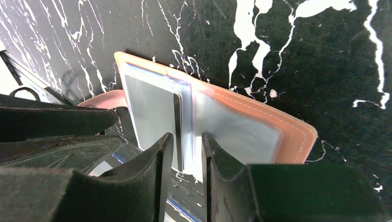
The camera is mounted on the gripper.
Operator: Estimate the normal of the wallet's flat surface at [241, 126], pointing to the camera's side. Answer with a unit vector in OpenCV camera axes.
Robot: [-0.62, 0.39, -0.68]
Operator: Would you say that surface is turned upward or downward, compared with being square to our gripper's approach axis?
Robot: Upward
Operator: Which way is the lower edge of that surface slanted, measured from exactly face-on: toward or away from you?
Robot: Away from me
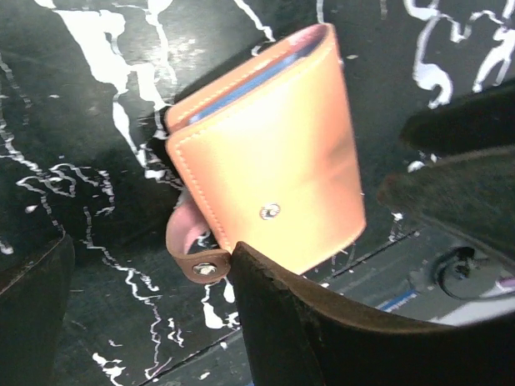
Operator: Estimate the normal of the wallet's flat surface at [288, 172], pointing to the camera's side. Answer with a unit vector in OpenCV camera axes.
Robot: [0.56, 0.47, -0.69]
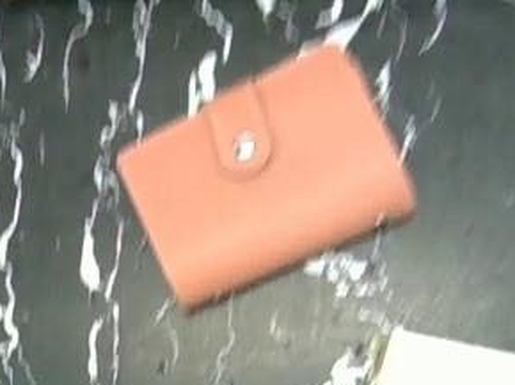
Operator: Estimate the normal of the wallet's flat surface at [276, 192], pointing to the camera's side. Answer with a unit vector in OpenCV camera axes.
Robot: [-0.04, -0.25, -0.97]
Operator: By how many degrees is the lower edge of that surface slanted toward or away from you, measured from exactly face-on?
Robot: Toward me by 14 deg
